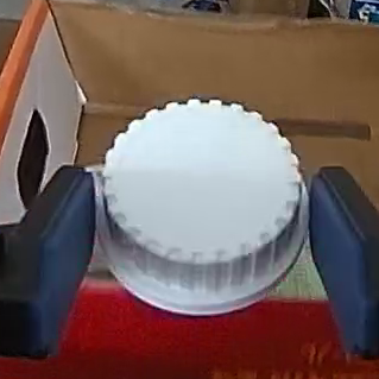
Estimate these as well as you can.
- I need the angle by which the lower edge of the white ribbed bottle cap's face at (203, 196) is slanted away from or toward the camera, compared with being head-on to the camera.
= 40 degrees toward.
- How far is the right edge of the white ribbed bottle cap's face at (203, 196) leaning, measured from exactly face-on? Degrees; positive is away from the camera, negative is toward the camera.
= 0
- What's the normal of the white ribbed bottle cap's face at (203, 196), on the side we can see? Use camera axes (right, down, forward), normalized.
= x=-0.01, y=-0.65, z=-0.76
